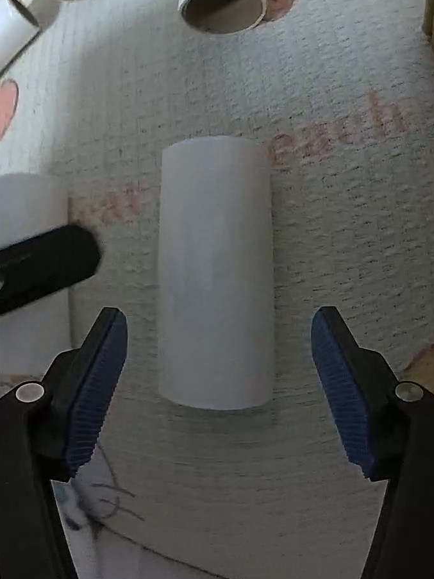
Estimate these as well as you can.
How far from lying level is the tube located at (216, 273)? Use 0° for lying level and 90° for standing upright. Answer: 0°
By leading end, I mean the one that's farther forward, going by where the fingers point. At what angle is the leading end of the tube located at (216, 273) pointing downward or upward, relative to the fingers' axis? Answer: 65° upward
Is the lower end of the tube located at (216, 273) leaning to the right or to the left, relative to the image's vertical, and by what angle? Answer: 0°
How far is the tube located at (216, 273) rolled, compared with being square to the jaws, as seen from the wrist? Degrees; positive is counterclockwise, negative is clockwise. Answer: 1
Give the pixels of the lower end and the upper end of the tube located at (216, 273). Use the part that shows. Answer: (217, 410) and (215, 136)
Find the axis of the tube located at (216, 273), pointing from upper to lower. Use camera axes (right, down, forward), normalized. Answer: x=0.01, y=1.00, z=0.02
